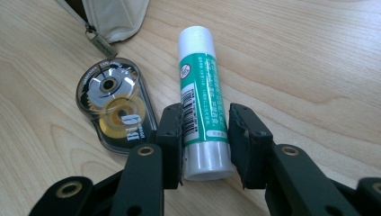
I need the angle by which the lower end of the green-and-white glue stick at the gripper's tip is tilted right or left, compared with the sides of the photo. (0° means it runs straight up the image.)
Right by 5°
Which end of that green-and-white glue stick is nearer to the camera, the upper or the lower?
The lower end
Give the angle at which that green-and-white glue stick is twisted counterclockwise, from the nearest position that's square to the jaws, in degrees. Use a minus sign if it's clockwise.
4
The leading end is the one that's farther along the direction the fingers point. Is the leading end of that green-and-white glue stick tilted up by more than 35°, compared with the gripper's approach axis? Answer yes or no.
Yes
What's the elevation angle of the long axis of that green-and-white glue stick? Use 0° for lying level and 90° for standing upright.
3°
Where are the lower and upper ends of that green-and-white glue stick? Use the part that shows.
<208, 180> and <196, 26>
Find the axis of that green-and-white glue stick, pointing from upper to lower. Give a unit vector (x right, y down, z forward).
(0.04, 0.90, -0.44)
